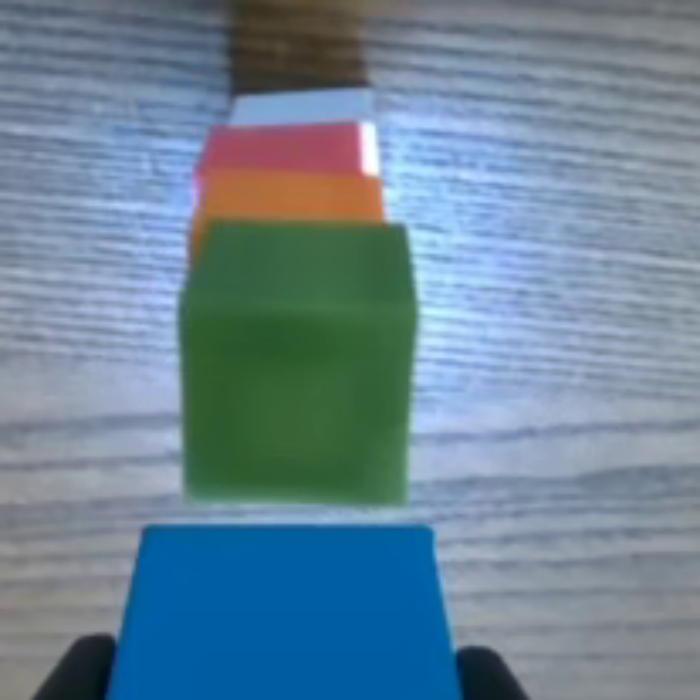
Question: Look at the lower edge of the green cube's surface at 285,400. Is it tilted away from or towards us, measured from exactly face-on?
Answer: Away

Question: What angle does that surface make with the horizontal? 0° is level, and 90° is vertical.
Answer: 3°

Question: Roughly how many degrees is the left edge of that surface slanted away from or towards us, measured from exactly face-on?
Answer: 3° away

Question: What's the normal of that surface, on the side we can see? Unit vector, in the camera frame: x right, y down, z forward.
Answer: [0.00, 0.38, -0.92]

